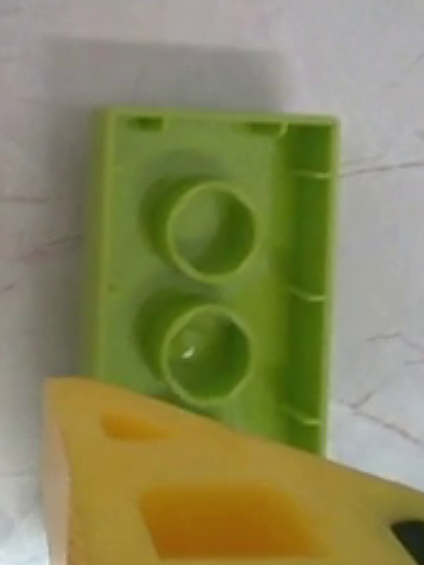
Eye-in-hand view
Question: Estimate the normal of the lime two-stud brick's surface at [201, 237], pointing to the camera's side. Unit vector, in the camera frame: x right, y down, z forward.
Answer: x=0.41, y=0.16, z=-0.90

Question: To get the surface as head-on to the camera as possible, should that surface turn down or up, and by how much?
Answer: Turn it up by 7 deg.

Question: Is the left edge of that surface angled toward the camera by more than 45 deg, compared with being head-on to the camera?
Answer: No.

